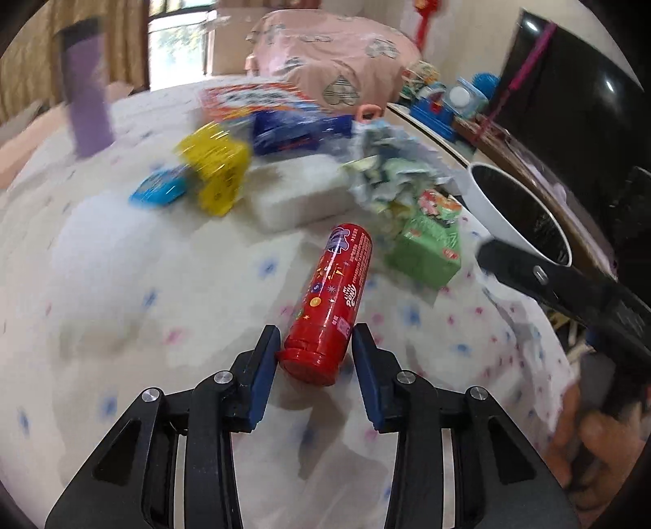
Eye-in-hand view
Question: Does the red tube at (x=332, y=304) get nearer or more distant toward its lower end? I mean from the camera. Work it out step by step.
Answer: Ends: lower (x=304, y=382); upper (x=357, y=225)
Axis, upper to lower (right, down, forward): [-0.29, 0.74, -0.60]
Result: Nearer

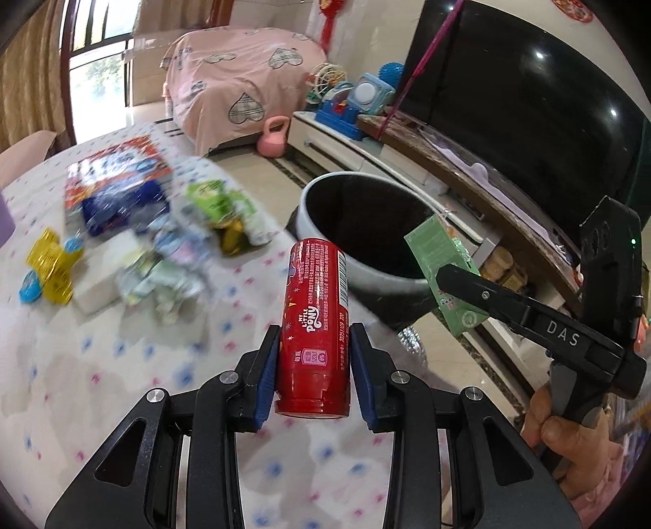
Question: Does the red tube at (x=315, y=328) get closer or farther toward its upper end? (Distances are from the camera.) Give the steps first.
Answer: Ends: upper (x=319, y=238); lower (x=311, y=418)
Axis, lower to upper (right, down, forward): [0.02, -0.81, 0.59]
Result: Farther

